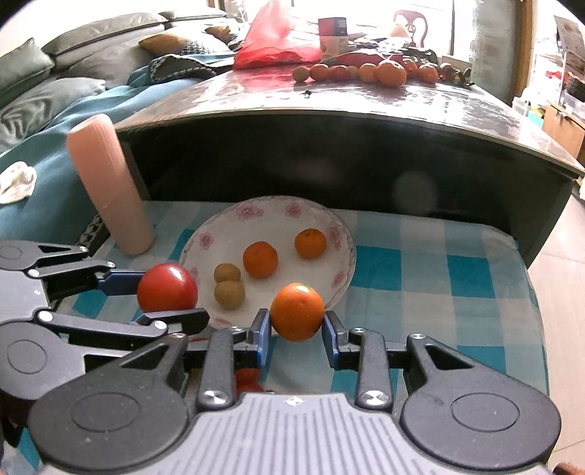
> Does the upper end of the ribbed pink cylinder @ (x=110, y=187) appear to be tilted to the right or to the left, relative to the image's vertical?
to the left
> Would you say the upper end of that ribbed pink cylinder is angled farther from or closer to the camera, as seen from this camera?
closer to the camera
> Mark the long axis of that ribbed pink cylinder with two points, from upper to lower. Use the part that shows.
(x=85, y=119) and (x=142, y=253)
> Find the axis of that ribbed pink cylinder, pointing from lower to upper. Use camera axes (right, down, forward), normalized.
x=-0.02, y=-0.73, z=-0.68
